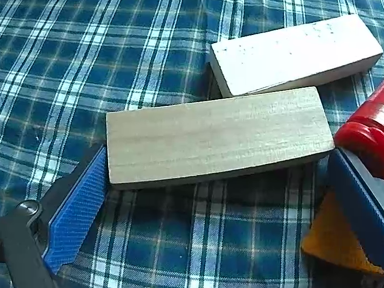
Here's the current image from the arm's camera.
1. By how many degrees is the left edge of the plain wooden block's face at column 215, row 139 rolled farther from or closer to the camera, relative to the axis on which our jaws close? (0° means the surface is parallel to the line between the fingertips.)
closer by 2 deg
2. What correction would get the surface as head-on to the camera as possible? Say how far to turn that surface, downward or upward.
turn it down by 20 deg
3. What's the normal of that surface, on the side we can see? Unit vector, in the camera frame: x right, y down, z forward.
[-0.04, -0.33, -0.94]
